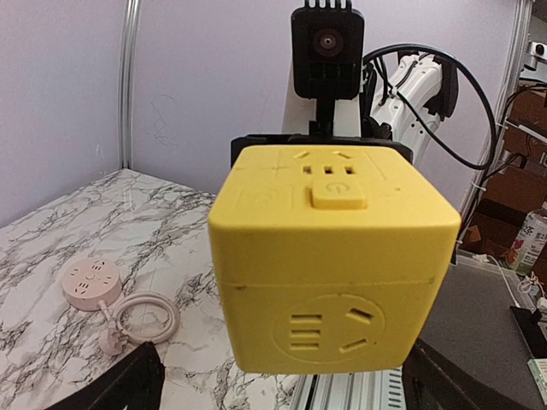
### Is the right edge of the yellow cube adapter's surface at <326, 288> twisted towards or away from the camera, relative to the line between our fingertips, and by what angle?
2 degrees towards.

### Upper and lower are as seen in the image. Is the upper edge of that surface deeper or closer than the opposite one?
Closer.

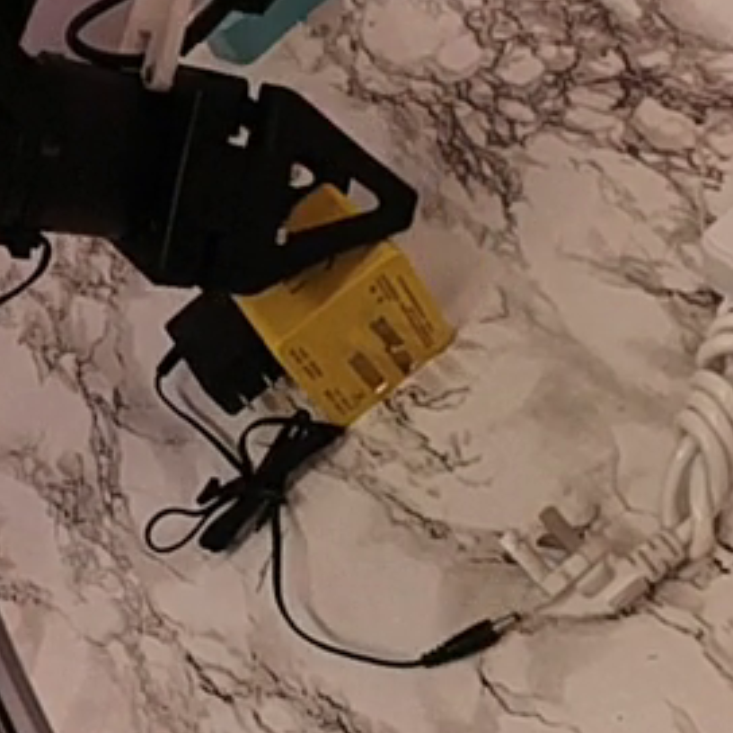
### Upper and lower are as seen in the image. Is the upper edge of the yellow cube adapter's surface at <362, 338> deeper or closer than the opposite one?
Closer.

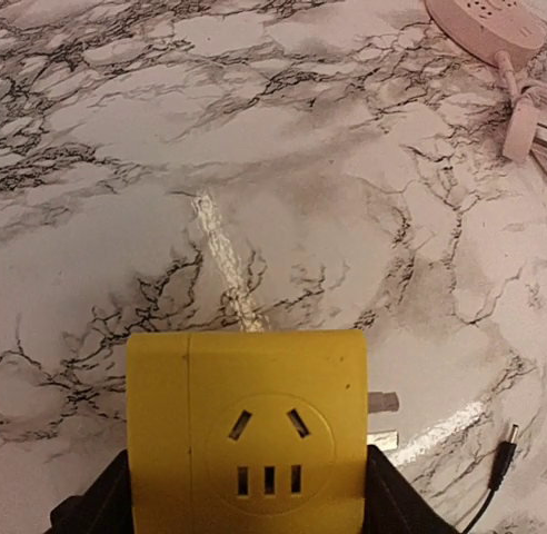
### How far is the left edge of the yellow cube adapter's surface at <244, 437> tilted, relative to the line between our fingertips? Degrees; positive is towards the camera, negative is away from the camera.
2

